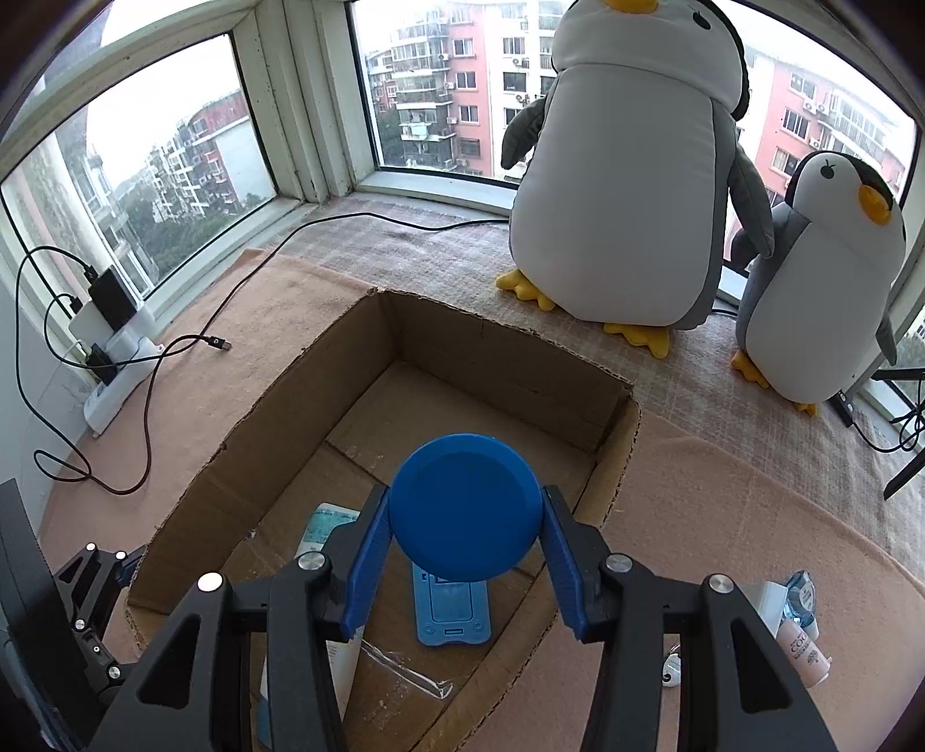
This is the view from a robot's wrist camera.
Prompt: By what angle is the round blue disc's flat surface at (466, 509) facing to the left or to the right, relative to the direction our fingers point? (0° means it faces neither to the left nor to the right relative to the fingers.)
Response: 2° left

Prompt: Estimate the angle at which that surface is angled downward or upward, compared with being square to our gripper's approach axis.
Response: 21° up

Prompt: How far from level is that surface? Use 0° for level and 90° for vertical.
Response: 27°

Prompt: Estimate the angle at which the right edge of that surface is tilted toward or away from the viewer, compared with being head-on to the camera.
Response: 1° toward

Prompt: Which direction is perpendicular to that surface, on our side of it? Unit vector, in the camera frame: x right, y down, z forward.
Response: (-0.03, -0.18, -0.98)

